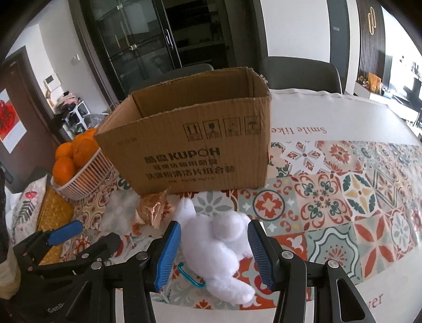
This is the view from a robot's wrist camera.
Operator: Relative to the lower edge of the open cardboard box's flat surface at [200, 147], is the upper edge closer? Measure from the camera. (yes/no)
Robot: Yes.
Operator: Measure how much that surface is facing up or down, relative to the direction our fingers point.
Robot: 38° down.
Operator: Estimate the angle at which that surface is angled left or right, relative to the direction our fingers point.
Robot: 3° left.
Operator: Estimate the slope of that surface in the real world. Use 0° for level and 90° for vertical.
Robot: 89°.
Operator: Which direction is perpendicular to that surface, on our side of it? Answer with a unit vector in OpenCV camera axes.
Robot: [-0.06, 0.72, -0.70]
